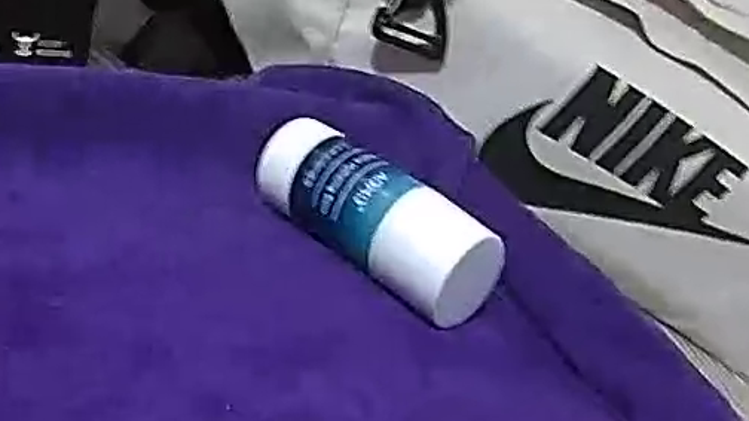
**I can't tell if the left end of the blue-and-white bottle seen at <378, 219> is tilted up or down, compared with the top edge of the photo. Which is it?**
Up.

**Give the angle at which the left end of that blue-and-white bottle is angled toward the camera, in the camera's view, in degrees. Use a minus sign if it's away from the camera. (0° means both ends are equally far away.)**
-27

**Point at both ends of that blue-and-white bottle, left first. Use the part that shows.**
<267, 140> and <483, 306>

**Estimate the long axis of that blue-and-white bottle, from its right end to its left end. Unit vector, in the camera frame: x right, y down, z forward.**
x=-0.72, y=-0.53, z=0.45

